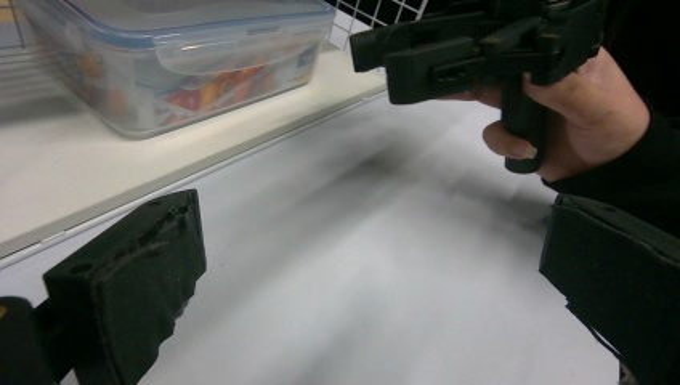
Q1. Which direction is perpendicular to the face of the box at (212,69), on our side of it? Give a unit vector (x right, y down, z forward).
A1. [0.74, 0.64, -0.22]

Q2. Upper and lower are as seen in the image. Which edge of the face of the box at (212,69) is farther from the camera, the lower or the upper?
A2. lower

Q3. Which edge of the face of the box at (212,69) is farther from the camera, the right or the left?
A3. right

